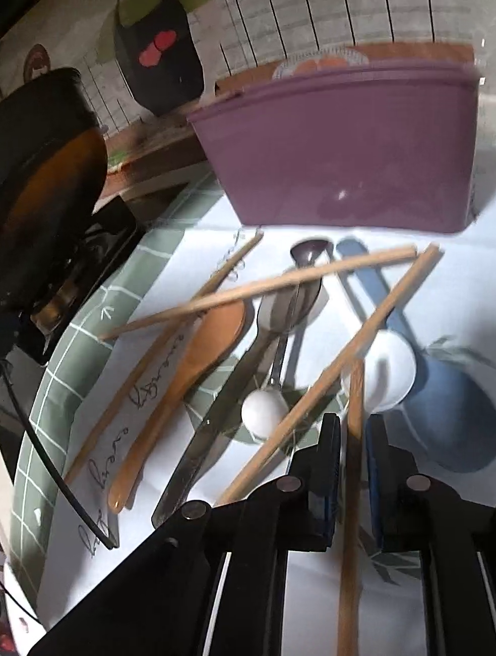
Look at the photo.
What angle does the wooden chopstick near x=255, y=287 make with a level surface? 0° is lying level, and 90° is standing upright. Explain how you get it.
Ends: right x=416, y=251; left x=101, y=339
Axis, left to right (right, down, forward): [0.89, -0.21, -0.40]
Up: [-0.42, -0.55, -0.72]
Result: 1°
